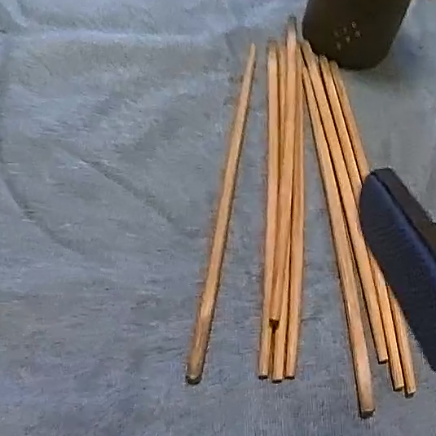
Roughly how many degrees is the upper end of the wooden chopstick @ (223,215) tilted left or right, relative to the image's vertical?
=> 10° right
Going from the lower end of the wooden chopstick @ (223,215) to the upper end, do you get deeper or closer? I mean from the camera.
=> deeper
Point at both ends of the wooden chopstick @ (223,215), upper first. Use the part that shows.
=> (250,44) and (190,383)
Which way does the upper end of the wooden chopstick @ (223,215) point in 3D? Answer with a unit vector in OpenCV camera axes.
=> (0.15, -0.86, 0.48)
